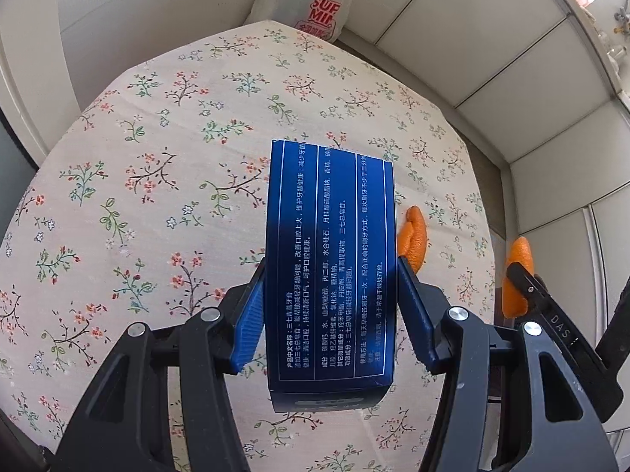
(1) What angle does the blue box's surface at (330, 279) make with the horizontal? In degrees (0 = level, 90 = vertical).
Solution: 16 deg
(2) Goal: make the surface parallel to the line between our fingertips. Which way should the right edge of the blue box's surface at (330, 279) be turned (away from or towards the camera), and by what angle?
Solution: turn it 13 deg towards the camera
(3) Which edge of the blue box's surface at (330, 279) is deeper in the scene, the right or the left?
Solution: right
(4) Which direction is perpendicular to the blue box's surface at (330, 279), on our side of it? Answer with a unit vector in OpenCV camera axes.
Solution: x=0.16, y=-0.15, z=-0.98
